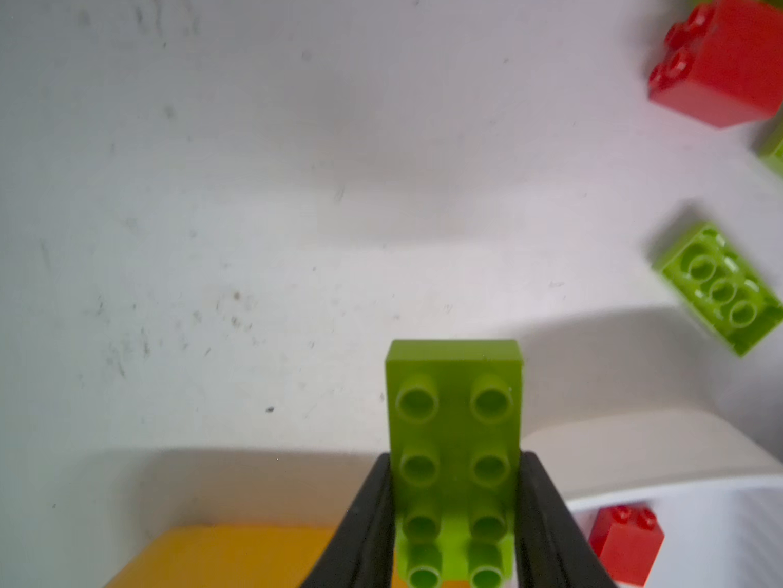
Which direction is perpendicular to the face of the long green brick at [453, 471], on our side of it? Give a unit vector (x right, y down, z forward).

[-0.18, 0.26, -0.95]

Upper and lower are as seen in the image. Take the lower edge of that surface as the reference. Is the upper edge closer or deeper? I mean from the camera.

Closer

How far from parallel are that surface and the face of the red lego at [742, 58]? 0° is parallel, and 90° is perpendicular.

3°

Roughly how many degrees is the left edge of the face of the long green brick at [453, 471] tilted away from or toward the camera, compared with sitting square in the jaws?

Away by 1°

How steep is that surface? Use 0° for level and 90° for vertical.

3°

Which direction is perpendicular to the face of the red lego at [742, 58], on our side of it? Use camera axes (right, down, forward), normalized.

[-0.23, 0.24, -0.94]

